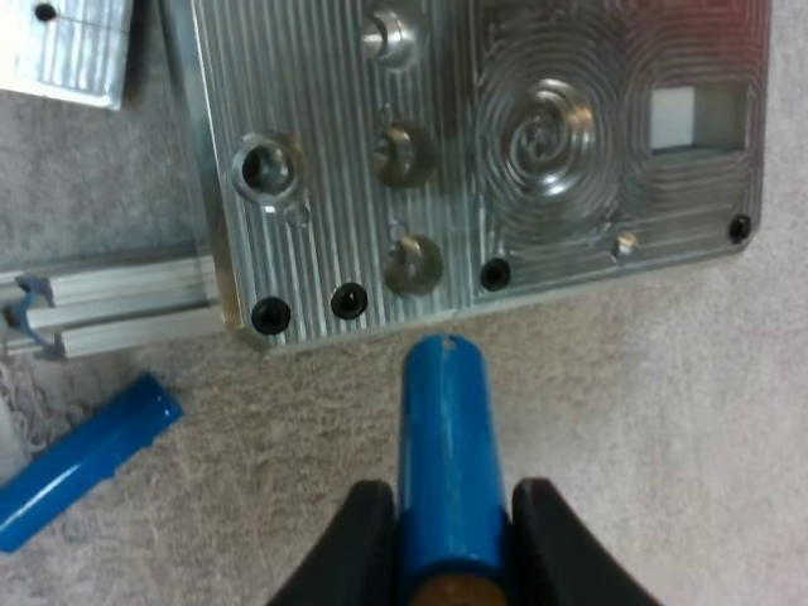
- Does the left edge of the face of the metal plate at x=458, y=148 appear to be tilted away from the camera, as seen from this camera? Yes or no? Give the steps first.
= Normal (right, down, forward): (0.39, 0.22, -0.90)
Result: No
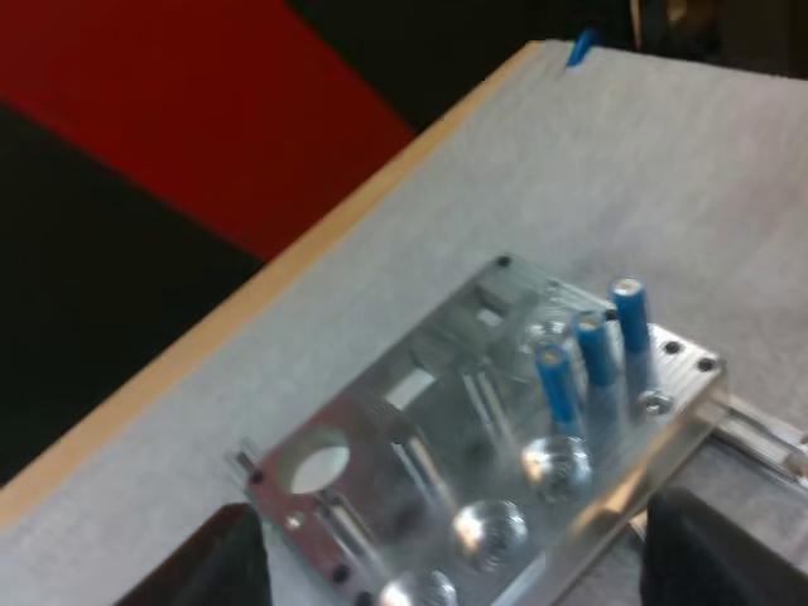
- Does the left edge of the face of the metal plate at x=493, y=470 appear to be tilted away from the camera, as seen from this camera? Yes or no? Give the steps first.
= Normal (right, down, forward): (-0.32, -0.67, -0.66)
Result: Yes
